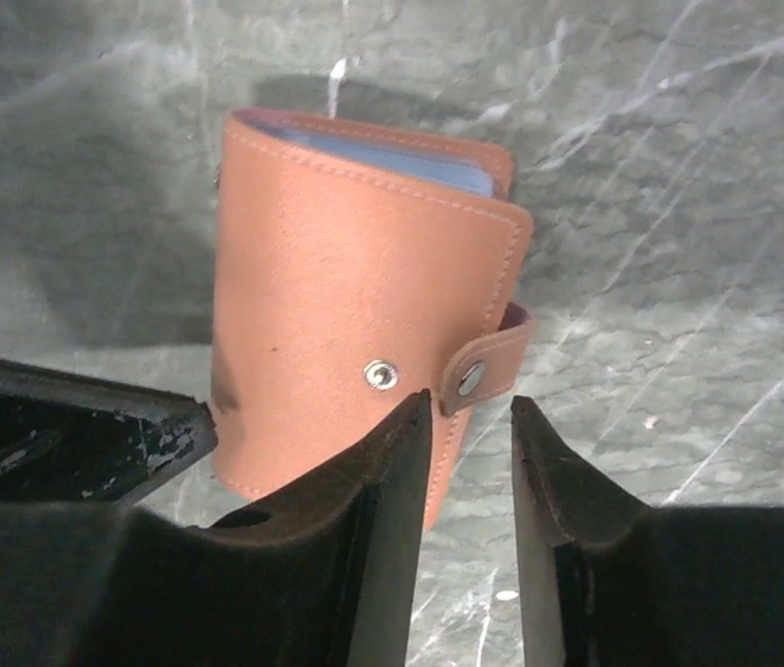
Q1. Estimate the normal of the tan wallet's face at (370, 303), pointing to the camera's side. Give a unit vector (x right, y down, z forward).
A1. [-0.17, 0.41, -0.89]

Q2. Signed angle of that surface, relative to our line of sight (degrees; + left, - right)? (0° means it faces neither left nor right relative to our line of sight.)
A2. 13

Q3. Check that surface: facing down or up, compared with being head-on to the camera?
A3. down

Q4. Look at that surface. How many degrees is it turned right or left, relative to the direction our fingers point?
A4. left by 1 deg

